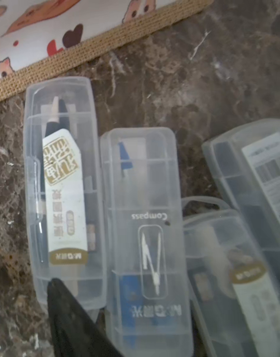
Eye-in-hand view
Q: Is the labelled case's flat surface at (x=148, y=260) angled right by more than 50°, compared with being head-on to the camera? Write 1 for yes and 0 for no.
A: 0
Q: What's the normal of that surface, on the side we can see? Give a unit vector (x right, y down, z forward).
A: (0.53, -0.08, -0.85)
